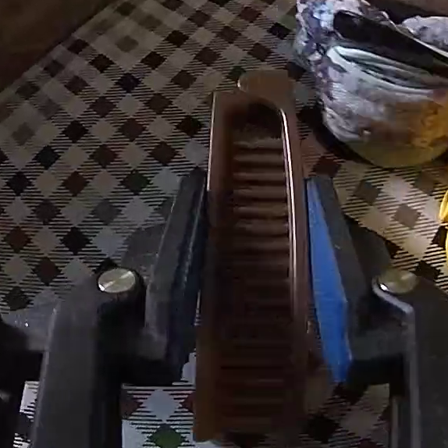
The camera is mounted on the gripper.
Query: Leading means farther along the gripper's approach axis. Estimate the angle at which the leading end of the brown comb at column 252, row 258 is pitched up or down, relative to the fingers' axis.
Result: 39 degrees up
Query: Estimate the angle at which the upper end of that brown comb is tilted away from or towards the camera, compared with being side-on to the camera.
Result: 15 degrees away from the camera
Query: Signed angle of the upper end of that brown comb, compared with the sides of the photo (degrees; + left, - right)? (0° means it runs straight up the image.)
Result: -1
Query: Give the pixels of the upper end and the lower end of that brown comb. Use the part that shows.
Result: column 254, row 70 and column 250, row 442
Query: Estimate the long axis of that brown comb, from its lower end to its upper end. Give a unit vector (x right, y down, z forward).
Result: (0.04, -0.96, 0.29)
